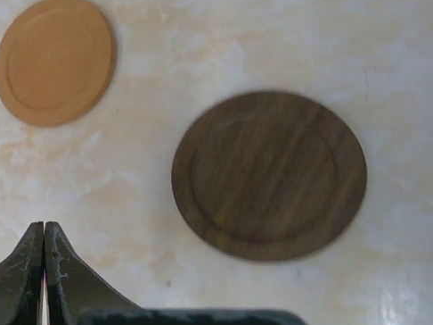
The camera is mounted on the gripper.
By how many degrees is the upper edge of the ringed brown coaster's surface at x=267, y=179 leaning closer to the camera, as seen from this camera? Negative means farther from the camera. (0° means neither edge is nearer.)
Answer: -3
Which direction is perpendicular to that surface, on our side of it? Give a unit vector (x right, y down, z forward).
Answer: [-0.11, -0.10, -0.99]
